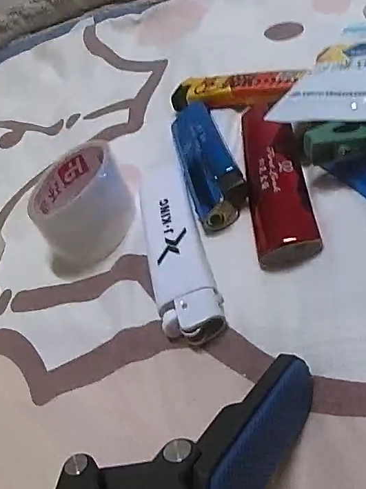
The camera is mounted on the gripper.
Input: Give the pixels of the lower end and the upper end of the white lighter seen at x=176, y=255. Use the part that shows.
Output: x=200, y=344 and x=160, y=163
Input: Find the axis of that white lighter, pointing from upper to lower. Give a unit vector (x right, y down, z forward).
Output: x=0.17, y=0.66, z=-0.73
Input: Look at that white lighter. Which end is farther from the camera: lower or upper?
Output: upper
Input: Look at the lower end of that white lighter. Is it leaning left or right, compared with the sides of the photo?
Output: right
